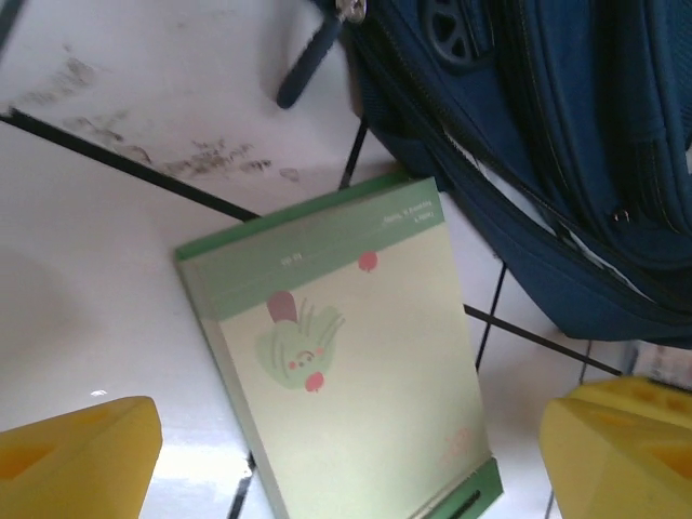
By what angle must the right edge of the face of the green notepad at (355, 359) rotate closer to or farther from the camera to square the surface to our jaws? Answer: turn it closer to the camera by 34 degrees
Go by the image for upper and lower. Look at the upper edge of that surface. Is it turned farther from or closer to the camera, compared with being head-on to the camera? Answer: closer
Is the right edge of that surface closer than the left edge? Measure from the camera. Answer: no
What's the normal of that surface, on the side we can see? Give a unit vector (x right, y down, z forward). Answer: [0.56, 0.07, -0.83]
